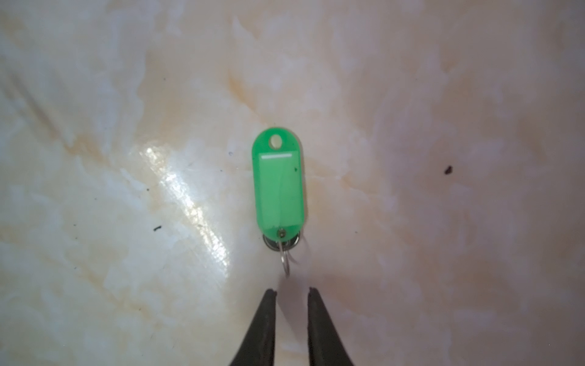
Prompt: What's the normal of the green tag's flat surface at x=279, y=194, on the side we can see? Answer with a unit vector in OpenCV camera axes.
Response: x=0.07, y=0.09, z=-0.99

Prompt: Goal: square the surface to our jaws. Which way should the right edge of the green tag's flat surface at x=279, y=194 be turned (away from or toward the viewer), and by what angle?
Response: Turn it toward the viewer by 3°.

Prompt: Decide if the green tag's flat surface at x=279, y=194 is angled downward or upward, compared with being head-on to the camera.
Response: Down.

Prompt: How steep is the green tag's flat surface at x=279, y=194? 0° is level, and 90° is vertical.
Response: 3°.

